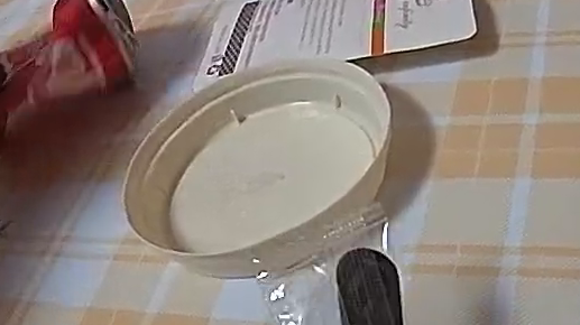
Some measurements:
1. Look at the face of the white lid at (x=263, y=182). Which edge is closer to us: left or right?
the right edge
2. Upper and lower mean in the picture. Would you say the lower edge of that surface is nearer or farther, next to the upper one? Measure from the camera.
nearer
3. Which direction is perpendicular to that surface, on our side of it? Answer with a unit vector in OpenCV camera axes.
[-0.33, -0.70, -0.63]
